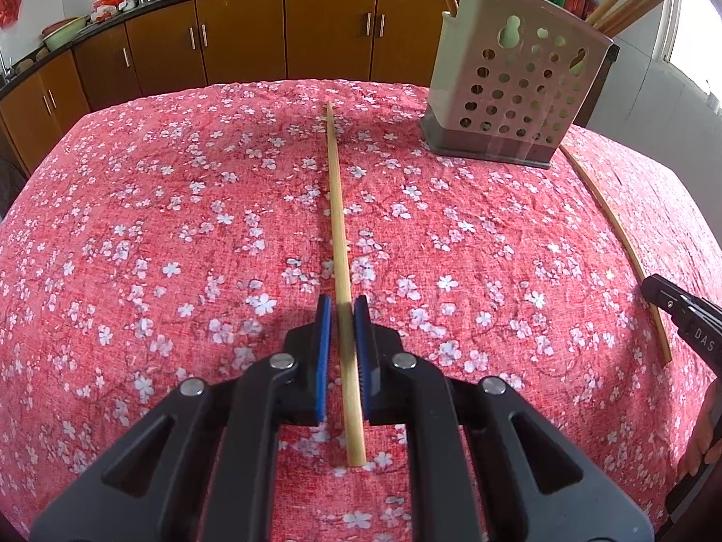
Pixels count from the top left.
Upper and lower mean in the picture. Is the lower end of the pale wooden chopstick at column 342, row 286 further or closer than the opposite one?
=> Closer.
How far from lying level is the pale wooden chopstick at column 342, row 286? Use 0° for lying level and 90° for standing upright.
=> 0°.
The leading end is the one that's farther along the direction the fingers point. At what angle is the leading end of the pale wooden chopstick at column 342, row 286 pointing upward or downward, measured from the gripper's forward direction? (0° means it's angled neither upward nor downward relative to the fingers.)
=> 36° up.
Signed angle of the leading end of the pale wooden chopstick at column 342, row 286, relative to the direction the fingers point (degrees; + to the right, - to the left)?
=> -4
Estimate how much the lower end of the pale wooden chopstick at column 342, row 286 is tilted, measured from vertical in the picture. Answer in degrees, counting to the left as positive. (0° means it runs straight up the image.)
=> -4
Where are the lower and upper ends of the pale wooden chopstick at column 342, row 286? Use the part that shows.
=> column 356, row 467 and column 329, row 102
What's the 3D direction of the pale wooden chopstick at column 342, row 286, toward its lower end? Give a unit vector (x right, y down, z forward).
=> x=0.10, y=0.85, z=-0.51
